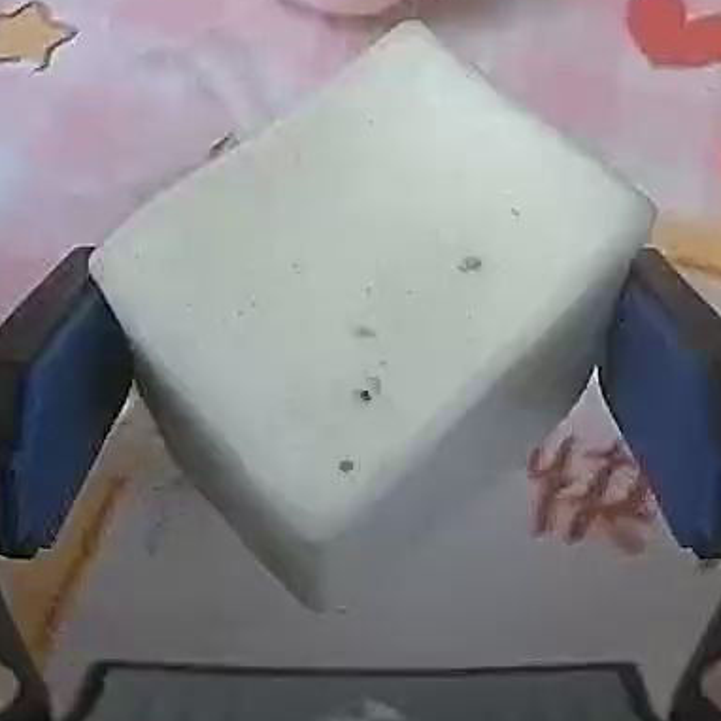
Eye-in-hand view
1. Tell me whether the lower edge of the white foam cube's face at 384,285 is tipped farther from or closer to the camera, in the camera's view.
Closer
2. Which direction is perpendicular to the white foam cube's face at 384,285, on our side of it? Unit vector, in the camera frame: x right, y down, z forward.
x=-0.03, y=-0.44, z=-0.90
